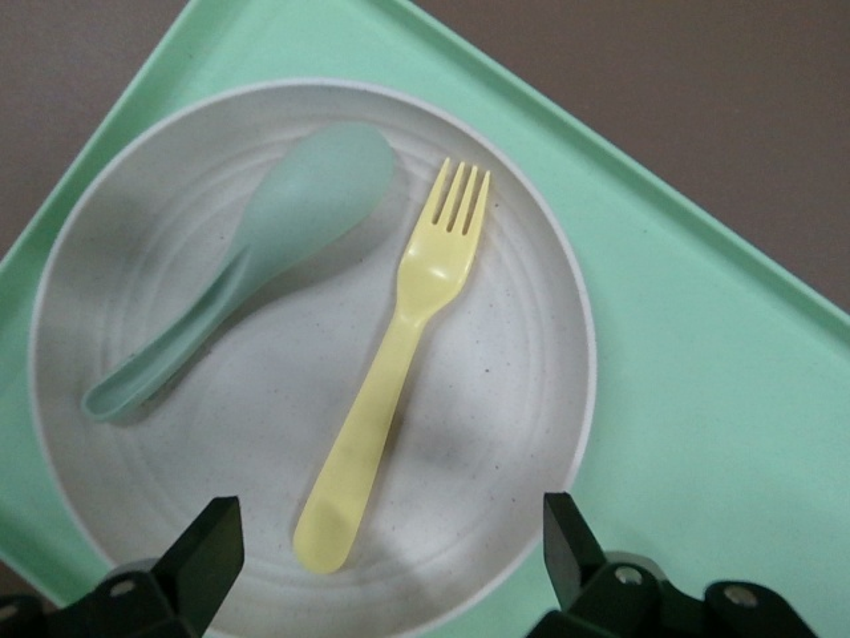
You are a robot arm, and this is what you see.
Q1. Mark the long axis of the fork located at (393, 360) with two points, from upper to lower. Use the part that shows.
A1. (474, 166) and (306, 568)

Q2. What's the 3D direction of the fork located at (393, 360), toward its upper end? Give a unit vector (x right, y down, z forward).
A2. x=0.39, y=-0.92, z=0.00

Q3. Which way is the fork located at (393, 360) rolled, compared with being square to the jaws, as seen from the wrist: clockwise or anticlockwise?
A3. clockwise

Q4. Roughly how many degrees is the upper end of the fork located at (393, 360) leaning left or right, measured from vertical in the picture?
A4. 23° right

